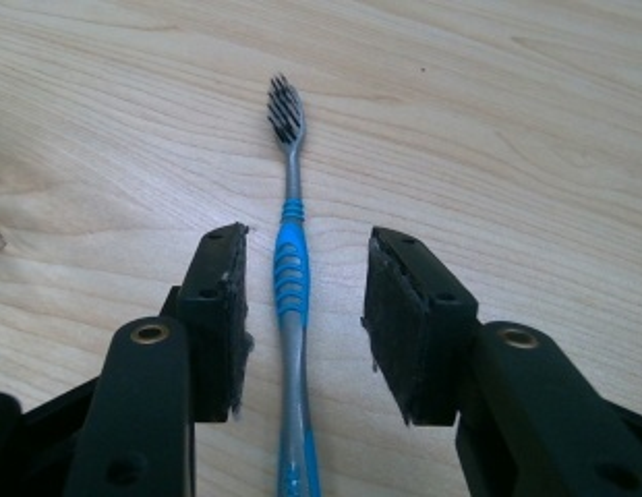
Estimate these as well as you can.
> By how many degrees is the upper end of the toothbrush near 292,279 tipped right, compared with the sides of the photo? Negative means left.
-1
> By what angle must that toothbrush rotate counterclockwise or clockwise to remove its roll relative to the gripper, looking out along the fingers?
0 degrees
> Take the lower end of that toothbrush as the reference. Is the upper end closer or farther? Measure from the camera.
Farther
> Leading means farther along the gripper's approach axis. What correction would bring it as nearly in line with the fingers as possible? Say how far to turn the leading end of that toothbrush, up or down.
Turn it down by 46 degrees
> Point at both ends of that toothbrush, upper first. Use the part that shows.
289,75 and 296,496
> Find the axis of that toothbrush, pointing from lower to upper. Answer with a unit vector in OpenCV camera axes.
x=-0.04, y=-0.90, z=0.43
